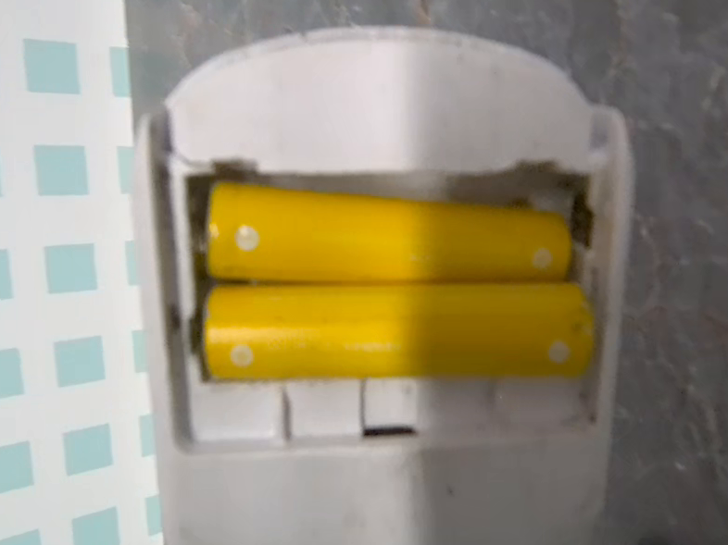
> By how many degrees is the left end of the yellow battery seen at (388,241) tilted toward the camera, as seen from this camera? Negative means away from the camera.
7
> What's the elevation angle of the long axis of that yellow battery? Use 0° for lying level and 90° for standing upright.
59 degrees
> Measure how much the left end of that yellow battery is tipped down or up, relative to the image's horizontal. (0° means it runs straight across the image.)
up by 2 degrees
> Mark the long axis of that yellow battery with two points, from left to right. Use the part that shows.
(206,235) and (571,247)
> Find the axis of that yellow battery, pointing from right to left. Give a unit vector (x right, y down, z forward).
x=-1.00, y=-0.03, z=-0.07
